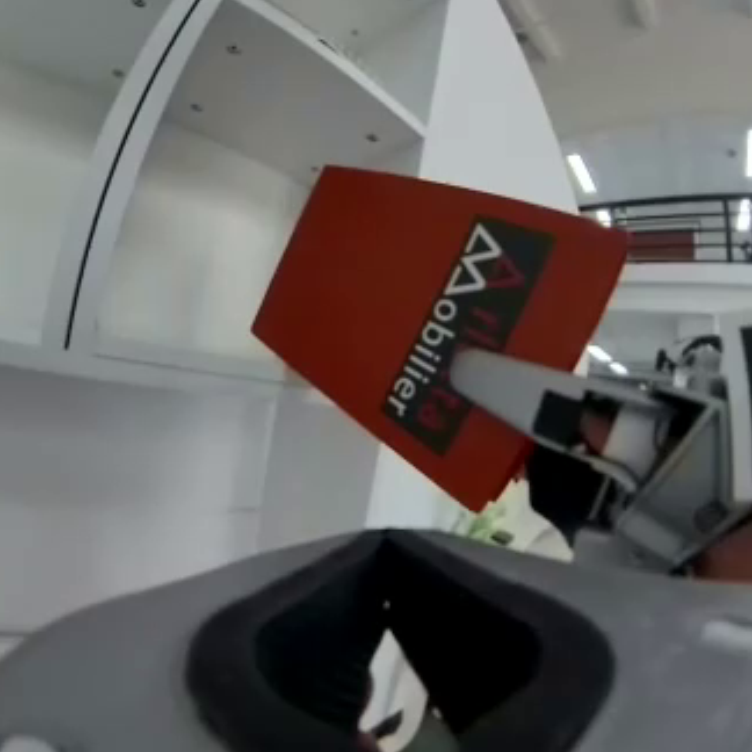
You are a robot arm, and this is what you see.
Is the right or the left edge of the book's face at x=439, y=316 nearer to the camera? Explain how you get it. Normal (right, down, forward): x=-0.55, y=-0.04, z=-0.84
Result: The right edge
